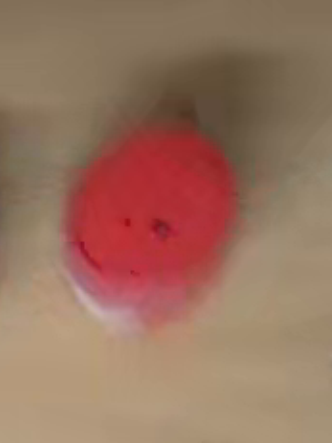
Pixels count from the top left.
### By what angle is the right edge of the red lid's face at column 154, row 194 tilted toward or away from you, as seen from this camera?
2° toward me

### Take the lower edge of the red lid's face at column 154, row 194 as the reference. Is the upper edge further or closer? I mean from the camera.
further

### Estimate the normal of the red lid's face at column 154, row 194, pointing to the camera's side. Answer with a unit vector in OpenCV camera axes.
x=-0.03, y=-0.23, z=-0.97

